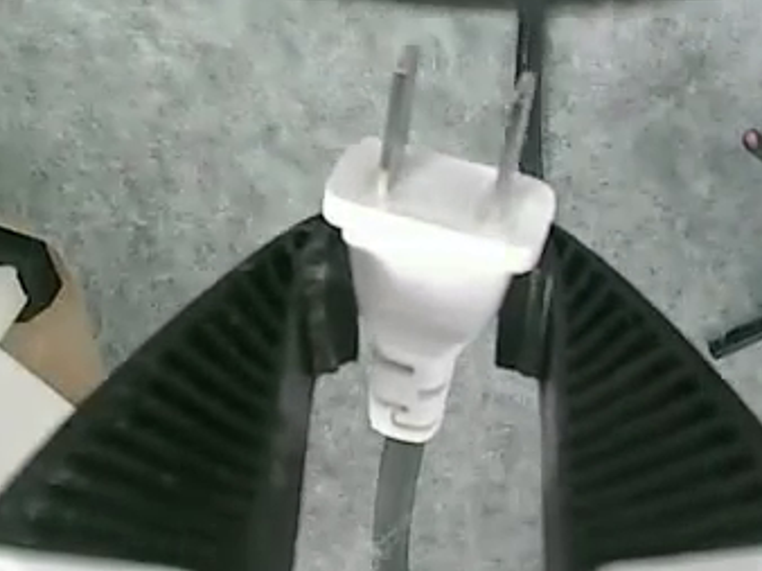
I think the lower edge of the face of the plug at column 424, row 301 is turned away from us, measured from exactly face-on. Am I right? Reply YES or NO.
YES
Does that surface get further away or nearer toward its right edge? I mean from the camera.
nearer
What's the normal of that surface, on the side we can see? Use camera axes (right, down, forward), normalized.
(-0.29, 0.74, -0.61)
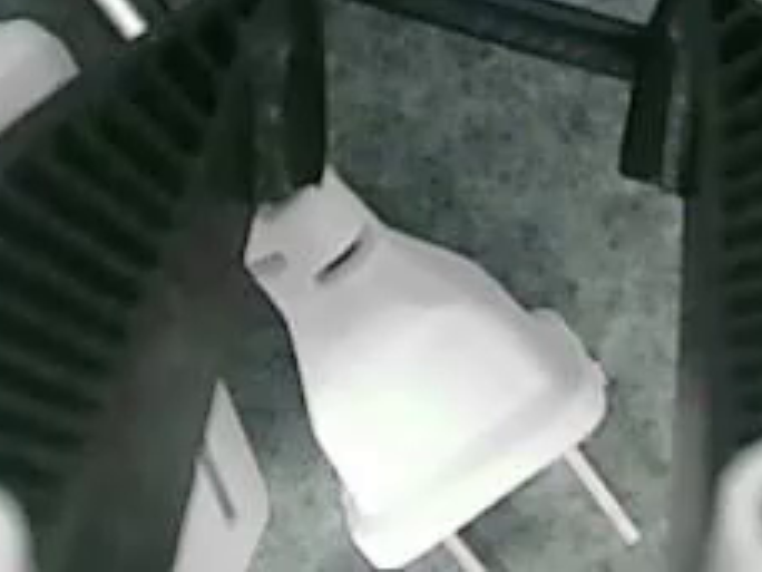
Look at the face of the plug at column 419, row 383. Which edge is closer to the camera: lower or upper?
upper
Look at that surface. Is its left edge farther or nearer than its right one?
nearer
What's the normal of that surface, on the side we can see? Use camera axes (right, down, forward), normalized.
(0.11, 0.37, -0.92)
